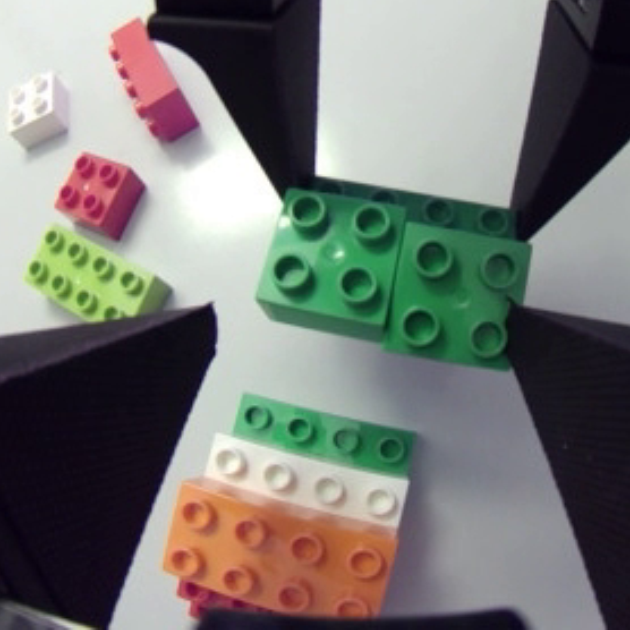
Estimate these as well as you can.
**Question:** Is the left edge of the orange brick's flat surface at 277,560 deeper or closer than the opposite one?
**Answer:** deeper

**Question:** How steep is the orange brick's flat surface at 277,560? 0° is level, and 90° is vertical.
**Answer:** 1 deg

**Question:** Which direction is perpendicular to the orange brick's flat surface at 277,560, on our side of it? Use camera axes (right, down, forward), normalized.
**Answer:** x=-0.12, y=-0.24, z=-0.96

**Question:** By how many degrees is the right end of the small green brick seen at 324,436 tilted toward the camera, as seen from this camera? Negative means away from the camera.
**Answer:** 7

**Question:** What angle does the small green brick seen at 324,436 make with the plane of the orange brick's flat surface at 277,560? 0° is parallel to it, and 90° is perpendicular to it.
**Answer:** 0 deg

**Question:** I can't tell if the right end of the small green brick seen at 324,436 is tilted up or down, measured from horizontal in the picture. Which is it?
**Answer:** down

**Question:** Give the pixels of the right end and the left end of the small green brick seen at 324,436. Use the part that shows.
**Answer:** 411,455 and 238,412

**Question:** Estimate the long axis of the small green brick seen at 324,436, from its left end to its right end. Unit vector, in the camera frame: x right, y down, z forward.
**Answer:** x=0.96, y=0.22, z=-0.18

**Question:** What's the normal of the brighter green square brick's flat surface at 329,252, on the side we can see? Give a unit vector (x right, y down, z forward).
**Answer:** x=-0.11, y=-0.24, z=-0.96

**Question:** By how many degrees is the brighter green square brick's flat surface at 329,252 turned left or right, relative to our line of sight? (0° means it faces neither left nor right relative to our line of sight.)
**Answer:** 5 deg left

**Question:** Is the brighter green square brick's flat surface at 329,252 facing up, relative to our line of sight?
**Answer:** yes

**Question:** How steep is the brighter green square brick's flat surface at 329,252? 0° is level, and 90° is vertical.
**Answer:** 2 deg

